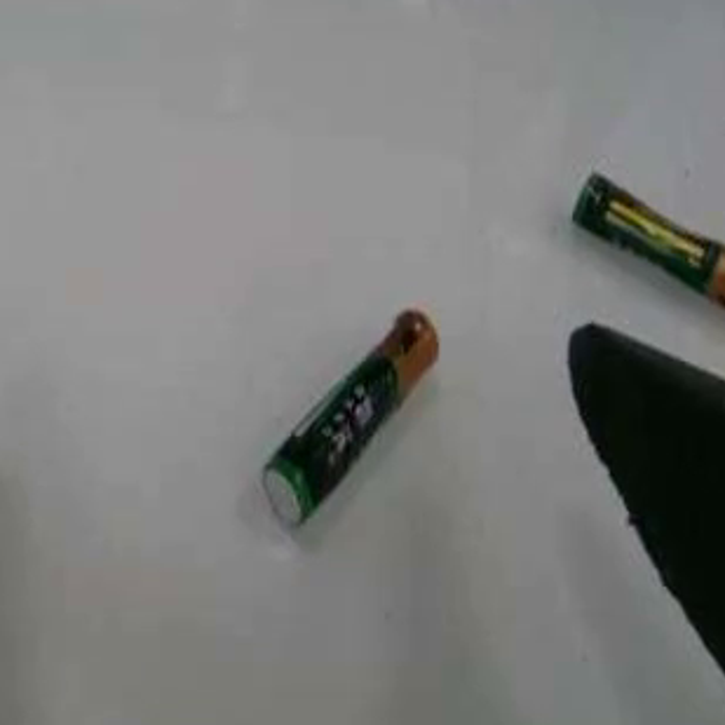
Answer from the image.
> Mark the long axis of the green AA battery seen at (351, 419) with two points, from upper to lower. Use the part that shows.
(430, 322) and (274, 512)
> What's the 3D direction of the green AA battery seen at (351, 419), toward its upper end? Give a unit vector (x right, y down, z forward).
[0.59, -0.53, 0.62]
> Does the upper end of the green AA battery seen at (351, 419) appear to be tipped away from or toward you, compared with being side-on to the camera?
Away.
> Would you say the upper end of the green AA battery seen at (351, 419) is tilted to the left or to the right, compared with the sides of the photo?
Right.
